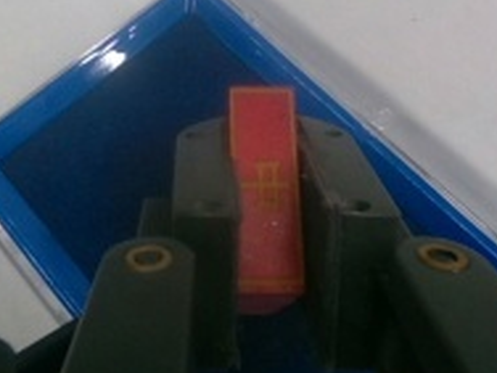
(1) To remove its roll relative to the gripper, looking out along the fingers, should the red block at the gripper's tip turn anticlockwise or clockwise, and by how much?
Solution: turn it 1° clockwise
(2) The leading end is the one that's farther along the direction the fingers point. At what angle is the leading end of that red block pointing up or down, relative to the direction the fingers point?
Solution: 46° up
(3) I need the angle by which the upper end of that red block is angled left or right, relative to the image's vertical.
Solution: 3° left
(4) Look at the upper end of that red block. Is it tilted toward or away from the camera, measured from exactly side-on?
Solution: away
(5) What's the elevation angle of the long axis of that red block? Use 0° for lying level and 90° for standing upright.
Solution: 3°
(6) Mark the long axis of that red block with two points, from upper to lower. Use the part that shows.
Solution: 263,87 and 276,313
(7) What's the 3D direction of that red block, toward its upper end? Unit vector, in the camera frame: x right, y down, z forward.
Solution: x=-0.04, y=-0.94, z=0.35
